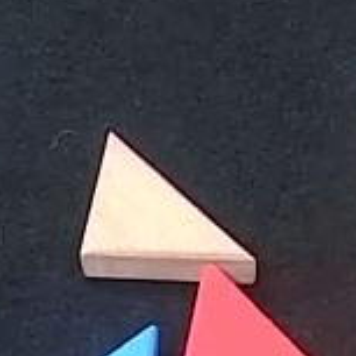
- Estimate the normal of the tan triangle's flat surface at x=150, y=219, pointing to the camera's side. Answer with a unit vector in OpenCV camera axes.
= (-0.10, -0.74, -0.67)
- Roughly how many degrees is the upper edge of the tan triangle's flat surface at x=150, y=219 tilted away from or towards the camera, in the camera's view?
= away by 46 deg
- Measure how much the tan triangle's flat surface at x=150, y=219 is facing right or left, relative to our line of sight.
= left by 10 deg
